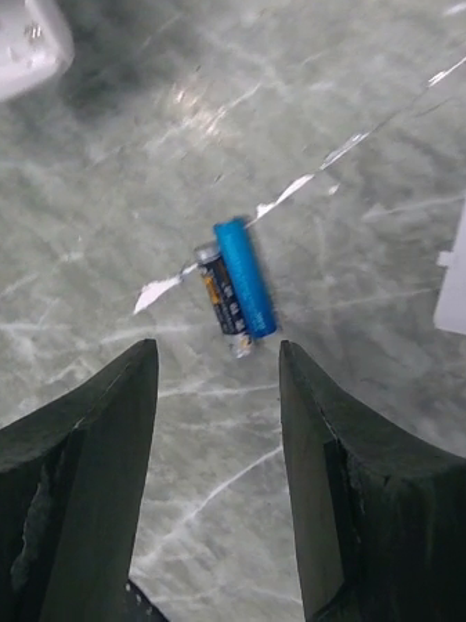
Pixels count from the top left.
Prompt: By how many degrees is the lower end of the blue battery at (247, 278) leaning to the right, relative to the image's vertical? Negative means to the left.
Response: 19

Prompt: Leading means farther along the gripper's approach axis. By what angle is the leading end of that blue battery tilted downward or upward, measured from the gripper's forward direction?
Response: up by 53°

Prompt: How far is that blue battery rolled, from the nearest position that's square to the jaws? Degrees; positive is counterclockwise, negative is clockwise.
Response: 23

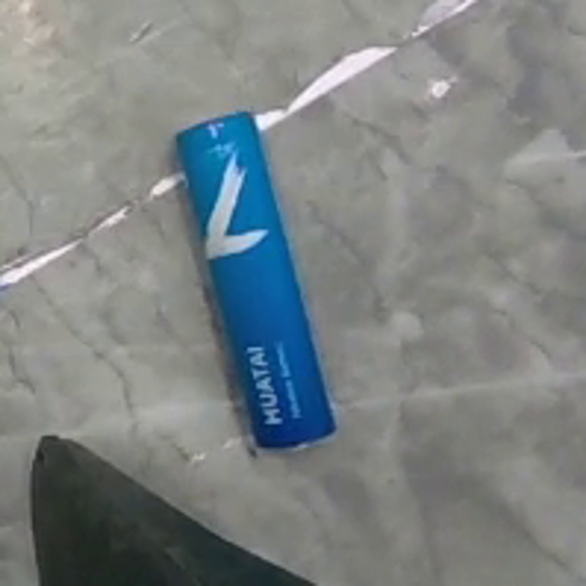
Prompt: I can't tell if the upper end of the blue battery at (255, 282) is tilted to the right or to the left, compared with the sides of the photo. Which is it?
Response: left

